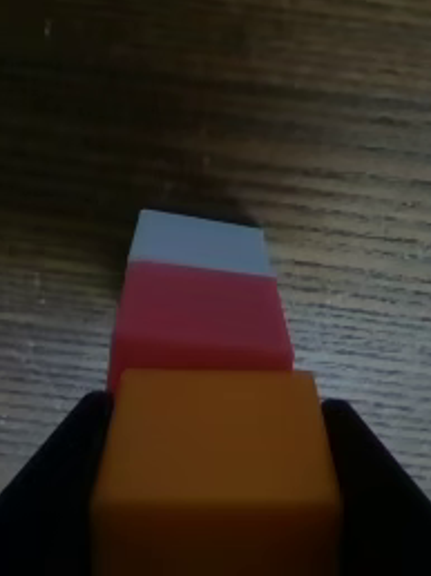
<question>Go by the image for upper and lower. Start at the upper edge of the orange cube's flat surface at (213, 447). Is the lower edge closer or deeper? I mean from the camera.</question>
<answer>closer</answer>
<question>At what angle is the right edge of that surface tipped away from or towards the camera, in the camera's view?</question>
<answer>5° away</answer>
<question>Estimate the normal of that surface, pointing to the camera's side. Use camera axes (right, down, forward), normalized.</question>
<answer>x=0.06, y=-0.87, z=-0.49</answer>
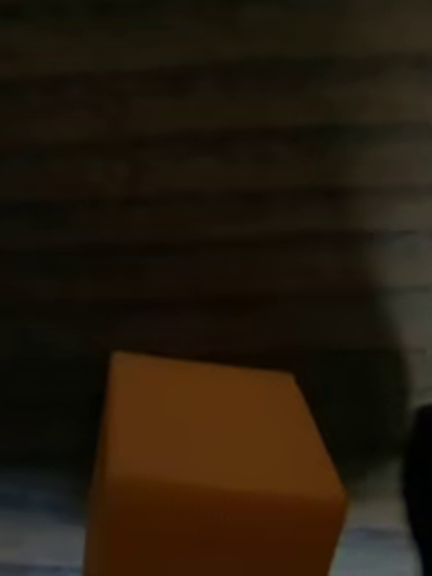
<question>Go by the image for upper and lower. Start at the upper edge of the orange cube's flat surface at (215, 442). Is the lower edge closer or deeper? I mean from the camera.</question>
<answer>closer</answer>
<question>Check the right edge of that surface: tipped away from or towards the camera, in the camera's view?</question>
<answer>away</answer>
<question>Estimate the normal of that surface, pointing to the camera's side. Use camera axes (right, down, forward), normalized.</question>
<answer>x=0.18, y=-0.92, z=-0.35</answer>
